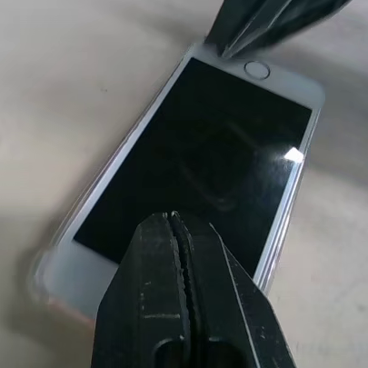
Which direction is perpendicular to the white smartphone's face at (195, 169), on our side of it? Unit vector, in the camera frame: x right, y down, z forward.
x=0.21, y=-0.55, z=-0.81
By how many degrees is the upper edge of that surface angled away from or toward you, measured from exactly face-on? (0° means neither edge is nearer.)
away by 37 degrees
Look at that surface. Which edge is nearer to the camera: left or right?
left
